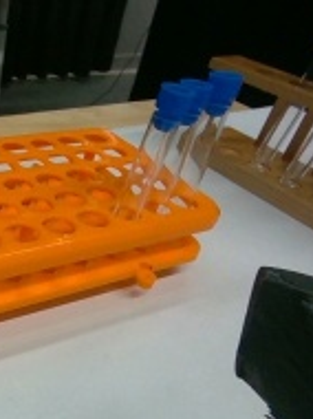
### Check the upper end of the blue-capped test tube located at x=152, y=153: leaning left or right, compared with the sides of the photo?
Right

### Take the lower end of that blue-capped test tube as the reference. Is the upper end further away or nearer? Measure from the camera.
Nearer

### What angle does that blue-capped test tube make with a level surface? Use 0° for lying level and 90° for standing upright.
80°

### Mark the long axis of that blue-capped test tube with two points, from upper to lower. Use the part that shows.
x=180, y=84 and x=126, y=217

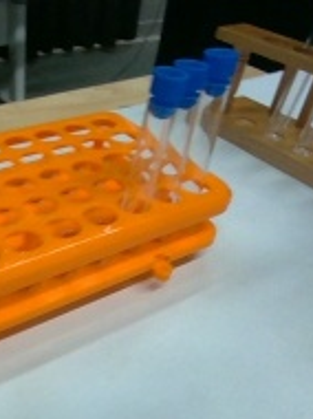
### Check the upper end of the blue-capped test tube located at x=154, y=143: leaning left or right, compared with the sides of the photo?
Right

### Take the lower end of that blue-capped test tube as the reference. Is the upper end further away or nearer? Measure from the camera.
Nearer

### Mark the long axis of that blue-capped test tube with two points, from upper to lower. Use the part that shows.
x=173, y=68 and x=136, y=212

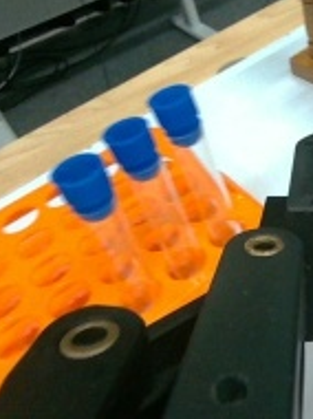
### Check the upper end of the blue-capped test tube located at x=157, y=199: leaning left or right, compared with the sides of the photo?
Left

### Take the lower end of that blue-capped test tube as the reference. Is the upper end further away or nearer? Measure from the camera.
Nearer

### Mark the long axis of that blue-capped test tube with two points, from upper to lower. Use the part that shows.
x=123, y=119 and x=191, y=277

